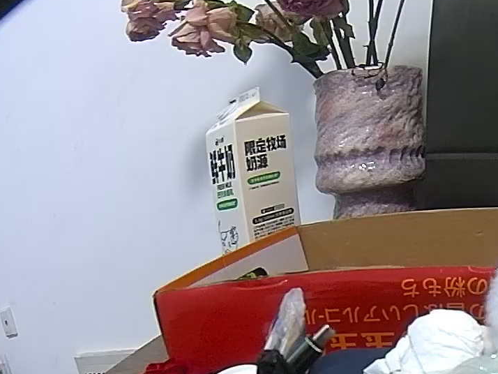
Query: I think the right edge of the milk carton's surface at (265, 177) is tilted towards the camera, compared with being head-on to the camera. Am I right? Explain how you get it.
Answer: Normal (right, down, forward): [0.48, -0.08, -0.88]
Result: No
